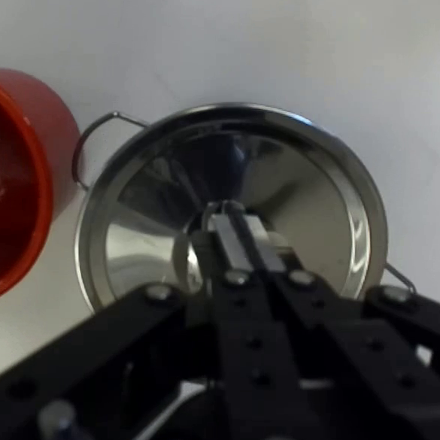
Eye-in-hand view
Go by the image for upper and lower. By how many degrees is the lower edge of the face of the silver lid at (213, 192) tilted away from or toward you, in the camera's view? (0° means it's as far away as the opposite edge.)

16 degrees away.

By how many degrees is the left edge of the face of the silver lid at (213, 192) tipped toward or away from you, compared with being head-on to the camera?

5 degrees toward.

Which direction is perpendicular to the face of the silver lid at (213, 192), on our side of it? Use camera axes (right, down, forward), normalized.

[0.10, 0.31, -0.94]

